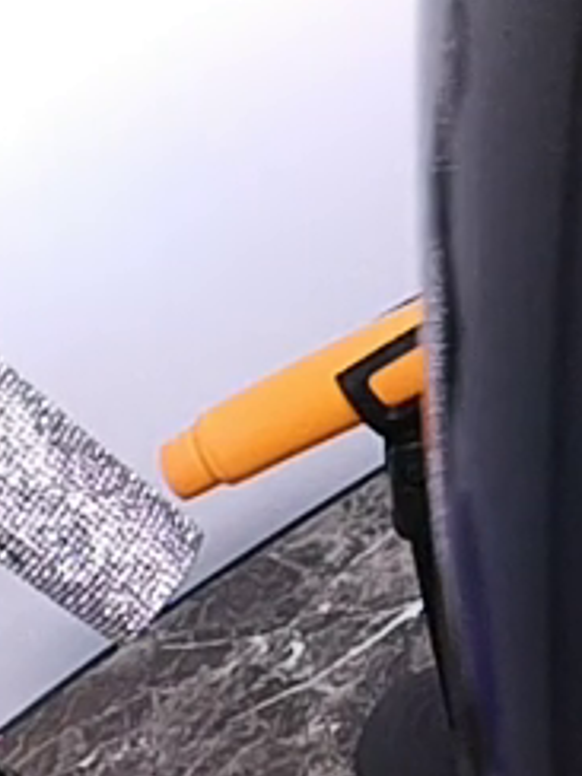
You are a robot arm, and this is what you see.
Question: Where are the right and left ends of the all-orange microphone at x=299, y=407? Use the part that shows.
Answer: x=434, y=340 and x=166, y=480

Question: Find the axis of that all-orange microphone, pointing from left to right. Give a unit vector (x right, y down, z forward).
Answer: x=0.83, y=-0.41, z=-0.38

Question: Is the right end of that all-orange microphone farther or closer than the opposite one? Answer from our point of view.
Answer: closer

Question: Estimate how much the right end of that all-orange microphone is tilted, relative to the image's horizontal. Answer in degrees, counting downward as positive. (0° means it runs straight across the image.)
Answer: -27

